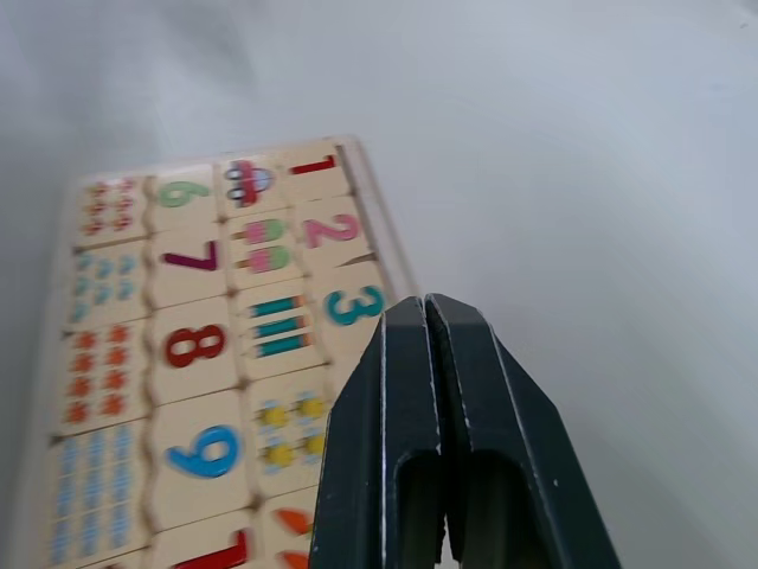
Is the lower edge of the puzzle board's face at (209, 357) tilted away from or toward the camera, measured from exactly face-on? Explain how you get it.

Normal (right, down, forward): x=0.01, y=-0.56, z=-0.83
Result: toward

